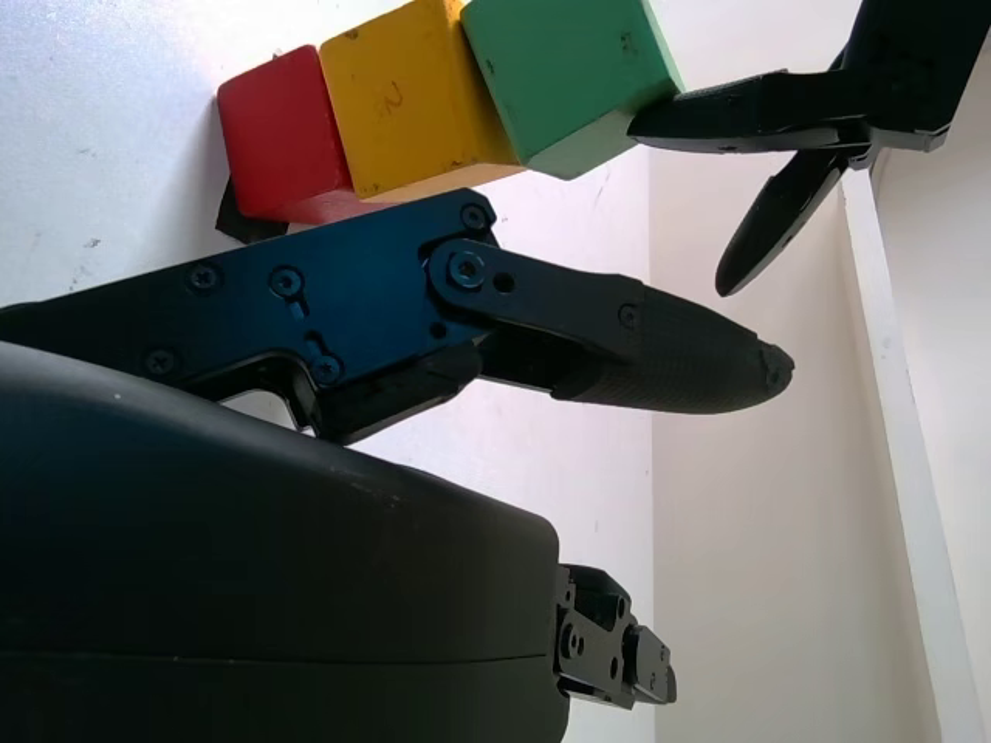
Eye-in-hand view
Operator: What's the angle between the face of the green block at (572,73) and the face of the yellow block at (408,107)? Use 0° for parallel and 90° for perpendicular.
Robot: 12 degrees.
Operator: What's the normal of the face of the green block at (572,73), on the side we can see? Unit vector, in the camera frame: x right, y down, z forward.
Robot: [-0.25, 0.32, -0.91]
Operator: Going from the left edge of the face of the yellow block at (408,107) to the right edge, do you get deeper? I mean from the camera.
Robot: Nope.
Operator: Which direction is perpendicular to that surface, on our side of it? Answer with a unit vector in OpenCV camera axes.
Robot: [-0.44, 0.26, -0.86]
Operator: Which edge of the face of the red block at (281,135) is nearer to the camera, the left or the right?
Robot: The right edge.
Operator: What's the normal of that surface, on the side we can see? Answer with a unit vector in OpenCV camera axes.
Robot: [-0.41, 0.16, -0.90]
